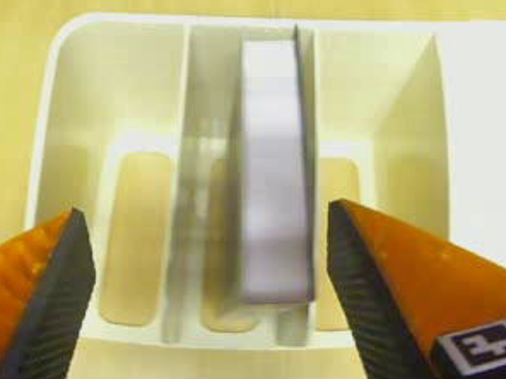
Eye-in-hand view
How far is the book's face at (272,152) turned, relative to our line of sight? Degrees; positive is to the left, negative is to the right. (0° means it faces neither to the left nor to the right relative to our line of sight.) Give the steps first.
Normal (right, down, forward): x=0.04, y=-0.29, z=-0.96
Result: -4
